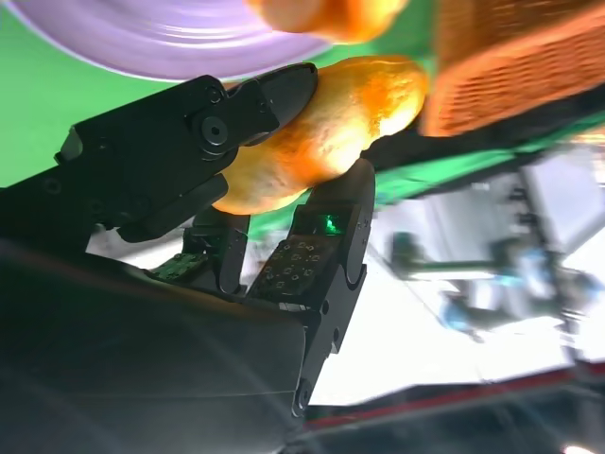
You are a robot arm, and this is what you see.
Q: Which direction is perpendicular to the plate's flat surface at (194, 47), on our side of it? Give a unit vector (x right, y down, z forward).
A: x=0.32, y=0.95, z=-0.06
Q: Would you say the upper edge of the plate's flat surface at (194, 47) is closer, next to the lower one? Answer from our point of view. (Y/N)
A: Y
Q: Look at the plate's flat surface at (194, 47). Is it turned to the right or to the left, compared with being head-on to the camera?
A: to the right
